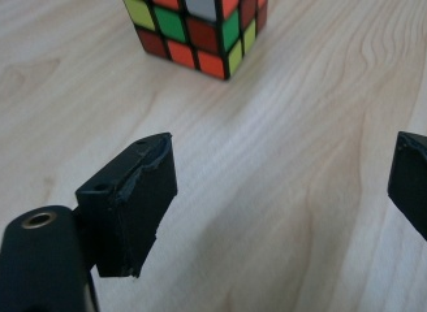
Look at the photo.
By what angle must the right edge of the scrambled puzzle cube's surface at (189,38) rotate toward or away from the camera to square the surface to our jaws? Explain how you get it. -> Normal (right, down, forward): [-0.48, 0.79, -0.38]
Line between the fingertips: [0.98, 0.00, -0.18]
Result: turn it 24° away from the camera
